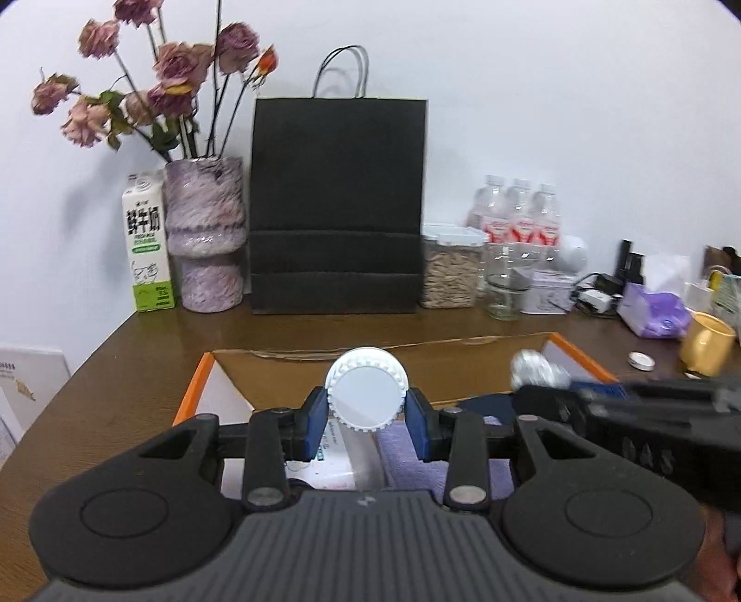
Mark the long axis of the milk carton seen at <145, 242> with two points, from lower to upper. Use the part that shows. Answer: <157, 311> and <140, 173>
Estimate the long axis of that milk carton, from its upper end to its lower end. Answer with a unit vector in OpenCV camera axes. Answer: [0.00, 0.94, 0.34]
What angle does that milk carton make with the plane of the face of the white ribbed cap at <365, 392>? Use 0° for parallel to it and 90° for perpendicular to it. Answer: 22°
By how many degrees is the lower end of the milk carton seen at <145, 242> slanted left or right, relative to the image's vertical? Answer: Right by 7°
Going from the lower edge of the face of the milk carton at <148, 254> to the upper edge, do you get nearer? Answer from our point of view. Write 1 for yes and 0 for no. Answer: 1
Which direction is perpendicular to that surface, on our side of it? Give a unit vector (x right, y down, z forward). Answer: [0.37, 0.32, -0.87]
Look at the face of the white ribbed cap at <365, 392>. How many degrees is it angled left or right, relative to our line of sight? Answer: Right by 1°
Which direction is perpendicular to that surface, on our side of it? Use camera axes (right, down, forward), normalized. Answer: [0.04, -0.04, -1.00]
